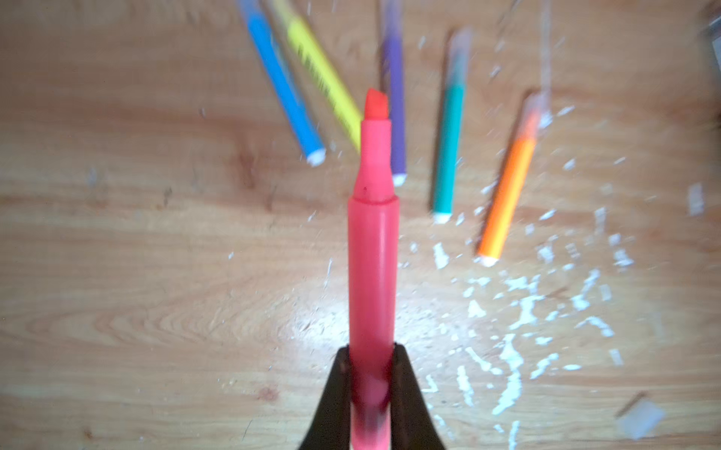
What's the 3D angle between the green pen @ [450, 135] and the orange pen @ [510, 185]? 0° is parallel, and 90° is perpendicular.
12°
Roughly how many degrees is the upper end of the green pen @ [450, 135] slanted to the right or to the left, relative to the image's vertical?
to the right by 6°
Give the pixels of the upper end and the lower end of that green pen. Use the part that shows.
[461, 27] and [440, 223]
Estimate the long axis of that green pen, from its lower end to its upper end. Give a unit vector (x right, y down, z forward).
x=0.10, y=-0.99, z=-0.08
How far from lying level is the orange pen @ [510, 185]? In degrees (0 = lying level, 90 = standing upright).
1°
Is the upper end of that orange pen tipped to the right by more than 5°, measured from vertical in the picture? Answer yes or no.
yes
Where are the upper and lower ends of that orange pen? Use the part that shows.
[538, 92] and [485, 266]
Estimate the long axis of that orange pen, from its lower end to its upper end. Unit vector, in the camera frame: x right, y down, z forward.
x=0.30, y=-0.95, z=-0.05
